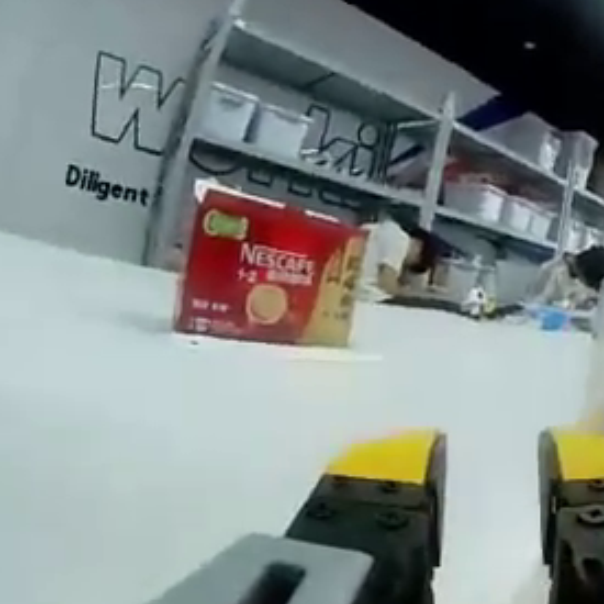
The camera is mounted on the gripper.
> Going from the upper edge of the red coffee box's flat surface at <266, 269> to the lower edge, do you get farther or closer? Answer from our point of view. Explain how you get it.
Normal (right, down, forward): (0.43, 0.22, -0.88)
Result: farther
